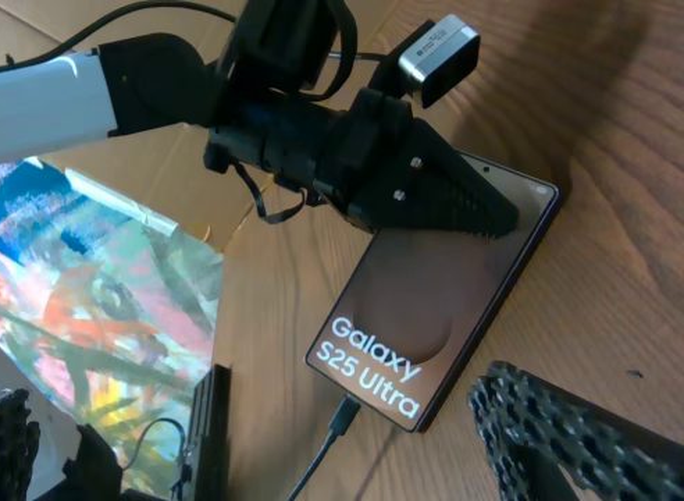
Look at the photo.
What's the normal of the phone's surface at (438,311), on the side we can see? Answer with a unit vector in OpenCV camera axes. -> x=-0.16, y=-0.07, z=-0.99
